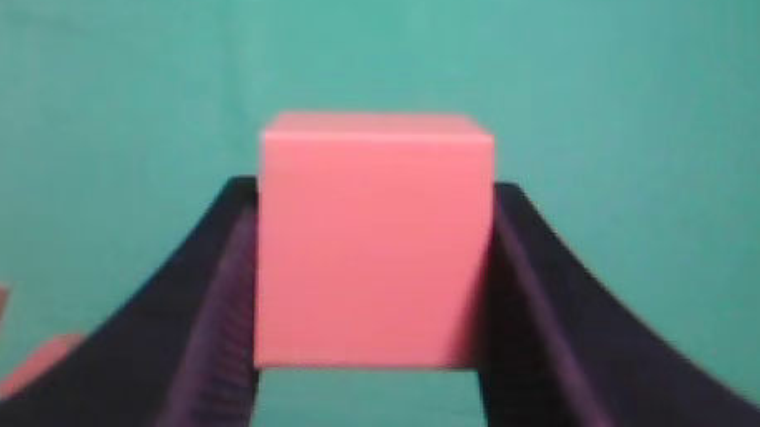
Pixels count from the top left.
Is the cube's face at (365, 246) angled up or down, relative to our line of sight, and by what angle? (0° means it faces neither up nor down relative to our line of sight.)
14° down.
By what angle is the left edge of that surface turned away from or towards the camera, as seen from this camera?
0°.
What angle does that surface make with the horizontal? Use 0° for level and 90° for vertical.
15°.
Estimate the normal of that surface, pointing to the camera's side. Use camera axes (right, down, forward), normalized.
(0.02, 0.21, -0.98)
